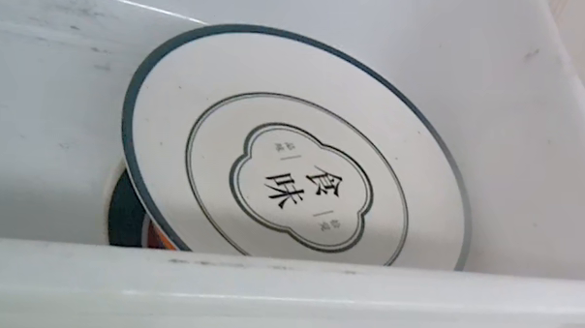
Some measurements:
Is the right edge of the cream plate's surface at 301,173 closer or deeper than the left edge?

deeper

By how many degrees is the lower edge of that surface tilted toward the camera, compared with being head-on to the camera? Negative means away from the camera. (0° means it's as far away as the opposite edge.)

40

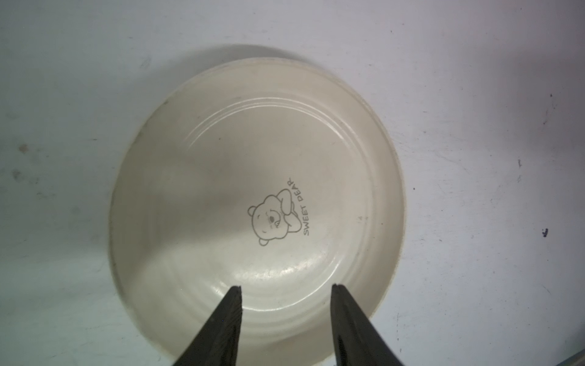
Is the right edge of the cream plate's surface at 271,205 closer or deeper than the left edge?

deeper

